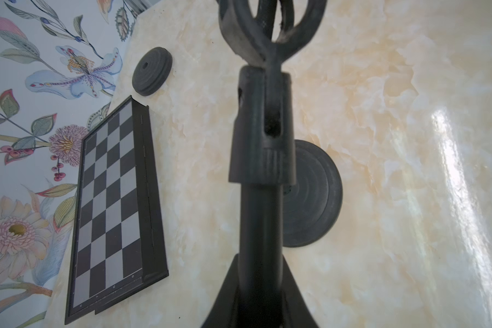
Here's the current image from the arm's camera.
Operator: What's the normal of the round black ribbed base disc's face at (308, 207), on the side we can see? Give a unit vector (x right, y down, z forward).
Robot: [-0.45, -0.24, -0.86]
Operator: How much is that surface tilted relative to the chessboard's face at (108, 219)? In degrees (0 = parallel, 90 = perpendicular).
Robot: 4 deg
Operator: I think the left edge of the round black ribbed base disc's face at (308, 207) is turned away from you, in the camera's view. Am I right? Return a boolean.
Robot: true
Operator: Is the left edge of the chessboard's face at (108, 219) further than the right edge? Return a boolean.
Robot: true
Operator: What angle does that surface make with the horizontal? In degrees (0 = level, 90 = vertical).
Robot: 2 deg
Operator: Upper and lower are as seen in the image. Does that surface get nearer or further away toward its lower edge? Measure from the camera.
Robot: nearer
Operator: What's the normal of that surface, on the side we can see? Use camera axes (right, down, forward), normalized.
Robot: [-0.45, -0.30, -0.84]
